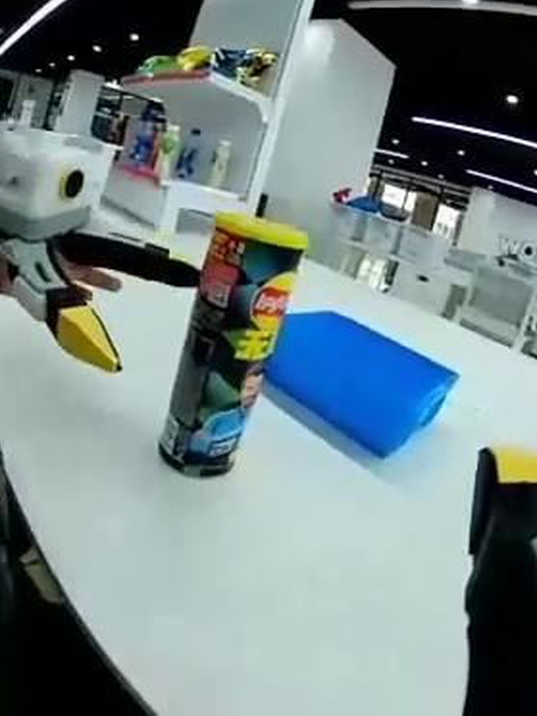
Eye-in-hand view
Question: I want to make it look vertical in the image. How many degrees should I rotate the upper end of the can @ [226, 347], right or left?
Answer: turn it 16° left

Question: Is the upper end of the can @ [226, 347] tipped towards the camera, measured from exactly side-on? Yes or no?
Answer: yes

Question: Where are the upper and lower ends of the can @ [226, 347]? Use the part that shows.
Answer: [262, 219] and [190, 475]

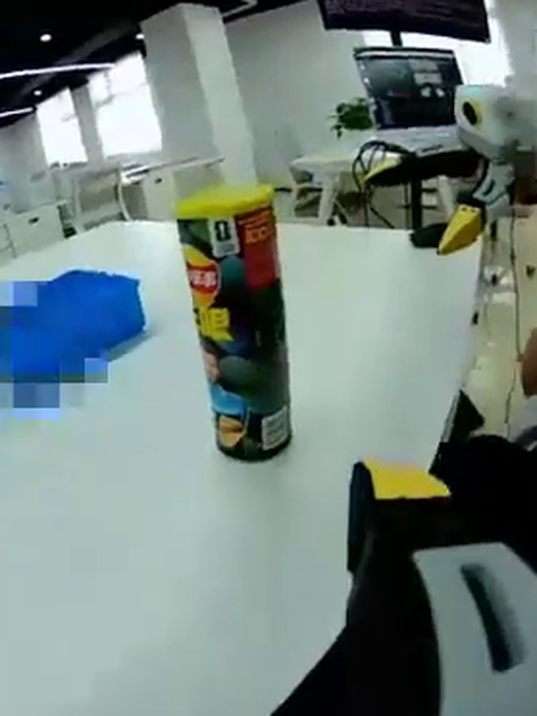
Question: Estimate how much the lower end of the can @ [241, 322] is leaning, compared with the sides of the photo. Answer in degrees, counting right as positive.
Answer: 8

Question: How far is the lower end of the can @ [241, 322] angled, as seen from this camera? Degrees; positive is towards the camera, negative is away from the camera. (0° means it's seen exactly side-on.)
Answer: -29

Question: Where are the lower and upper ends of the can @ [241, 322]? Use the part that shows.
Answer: [258, 460] and [218, 186]

